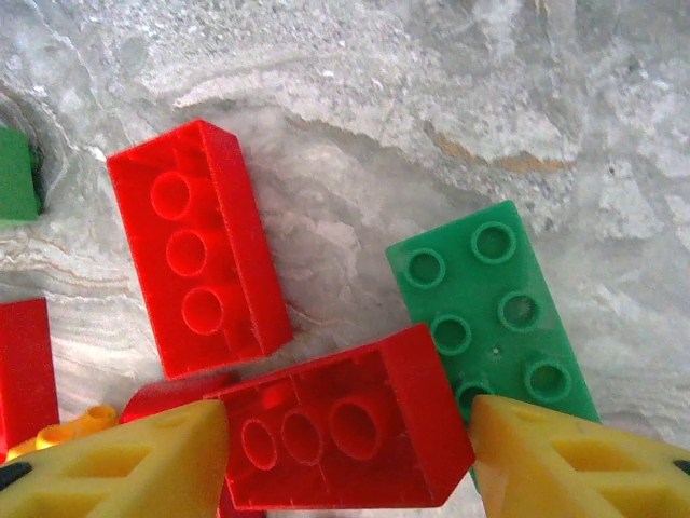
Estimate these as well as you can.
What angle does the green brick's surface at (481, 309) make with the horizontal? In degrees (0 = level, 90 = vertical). 4°.
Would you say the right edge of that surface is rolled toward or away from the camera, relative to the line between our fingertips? Toward.
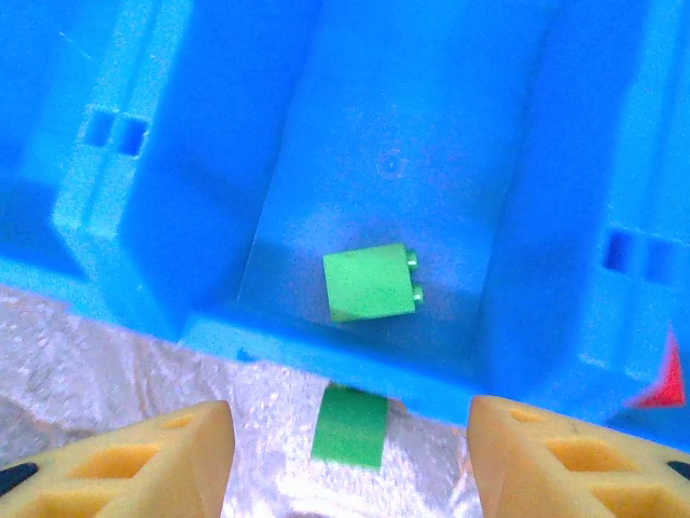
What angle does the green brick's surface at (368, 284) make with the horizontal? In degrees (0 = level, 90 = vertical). 1°.
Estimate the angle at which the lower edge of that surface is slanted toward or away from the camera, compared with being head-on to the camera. Toward by 4°.
